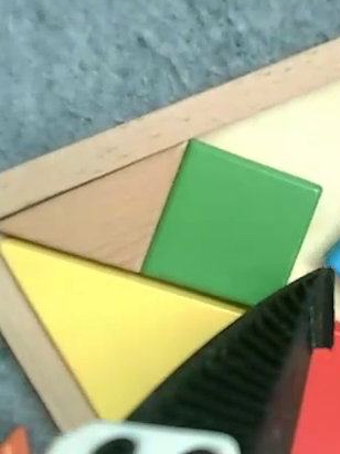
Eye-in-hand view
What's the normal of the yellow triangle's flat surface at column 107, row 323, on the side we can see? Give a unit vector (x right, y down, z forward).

x=-0.17, y=0.18, z=-0.97

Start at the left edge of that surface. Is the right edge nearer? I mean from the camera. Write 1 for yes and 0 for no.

1

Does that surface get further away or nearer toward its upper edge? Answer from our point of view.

Nearer

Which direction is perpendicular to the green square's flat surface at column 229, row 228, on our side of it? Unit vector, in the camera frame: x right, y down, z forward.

x=-0.18, y=0.17, z=-0.97

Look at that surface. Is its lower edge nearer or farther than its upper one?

Farther

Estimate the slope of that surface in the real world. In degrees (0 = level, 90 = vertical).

1°

